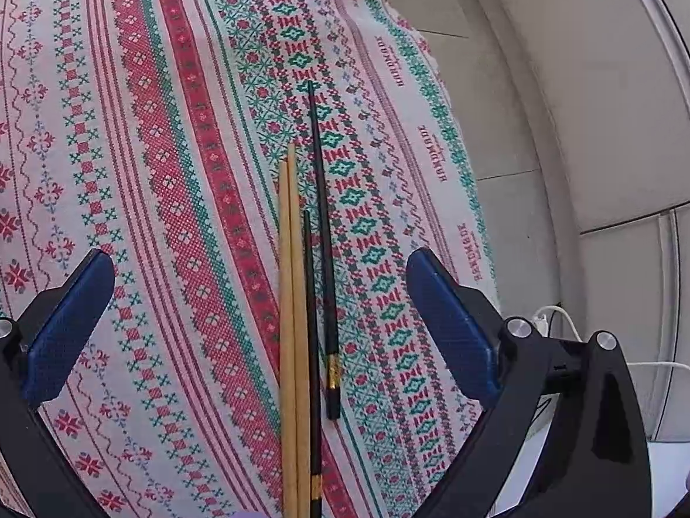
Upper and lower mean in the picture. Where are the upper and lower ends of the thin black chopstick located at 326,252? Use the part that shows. 309,81 and 334,420
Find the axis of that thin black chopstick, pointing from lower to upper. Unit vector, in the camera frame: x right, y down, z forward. [-0.09, -1.00, 0.02]
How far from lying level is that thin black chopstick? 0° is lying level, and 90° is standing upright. 2°
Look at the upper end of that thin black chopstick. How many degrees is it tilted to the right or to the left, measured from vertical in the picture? Left by 4°
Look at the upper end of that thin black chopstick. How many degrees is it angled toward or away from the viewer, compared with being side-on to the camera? Away by 3°
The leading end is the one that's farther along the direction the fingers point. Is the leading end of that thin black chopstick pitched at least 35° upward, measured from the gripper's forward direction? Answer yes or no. Yes
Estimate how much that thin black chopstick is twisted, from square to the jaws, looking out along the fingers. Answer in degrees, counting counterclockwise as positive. 4
